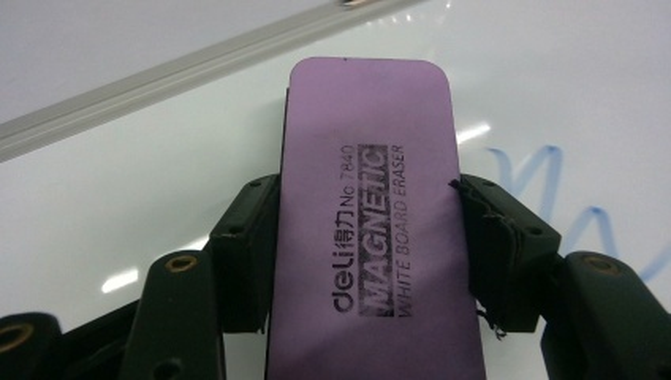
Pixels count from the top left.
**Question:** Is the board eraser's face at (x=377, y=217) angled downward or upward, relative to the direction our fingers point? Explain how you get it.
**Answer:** Normal (right, down, forward): [0.04, -0.36, -0.93]
Fingers: [0.00, -0.32, 0.95]
Result: up

